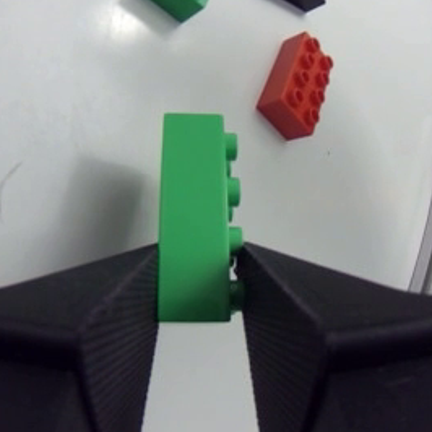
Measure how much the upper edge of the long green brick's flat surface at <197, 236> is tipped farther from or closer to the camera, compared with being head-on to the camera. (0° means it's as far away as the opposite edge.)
Farther from the camera by 6 degrees.
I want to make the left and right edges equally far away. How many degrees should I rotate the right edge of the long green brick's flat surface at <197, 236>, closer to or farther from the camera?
Turn it closer to the camera by 2 degrees.
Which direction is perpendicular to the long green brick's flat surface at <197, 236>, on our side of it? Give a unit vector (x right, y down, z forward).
x=0.08, y=-0.16, z=-0.98
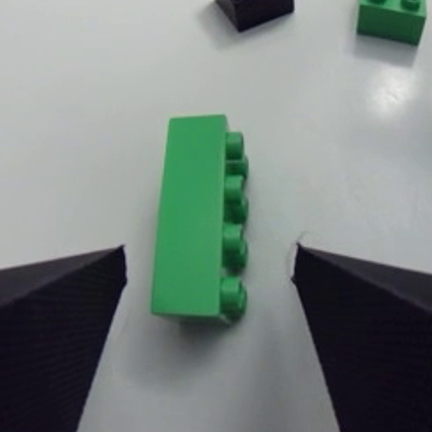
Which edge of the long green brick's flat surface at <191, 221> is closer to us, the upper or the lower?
The lower edge.
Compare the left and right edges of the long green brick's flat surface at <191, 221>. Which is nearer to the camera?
The right edge.
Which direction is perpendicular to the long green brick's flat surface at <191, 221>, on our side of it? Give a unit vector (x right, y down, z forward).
x=-0.18, y=-0.34, z=-0.92
